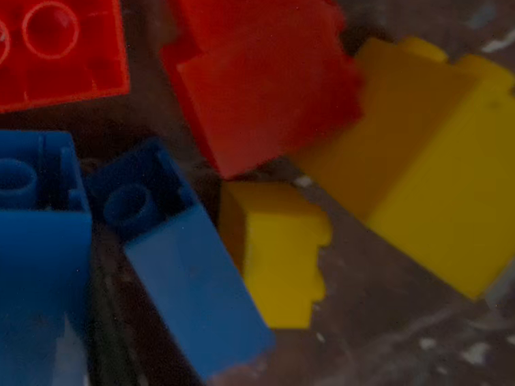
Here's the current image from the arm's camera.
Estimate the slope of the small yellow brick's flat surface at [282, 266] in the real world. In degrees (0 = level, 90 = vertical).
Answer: 1 degree
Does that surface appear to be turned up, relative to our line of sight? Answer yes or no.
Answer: no
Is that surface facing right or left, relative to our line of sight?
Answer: right
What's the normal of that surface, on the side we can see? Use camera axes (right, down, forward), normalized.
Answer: [0.41, 0.48, -0.77]
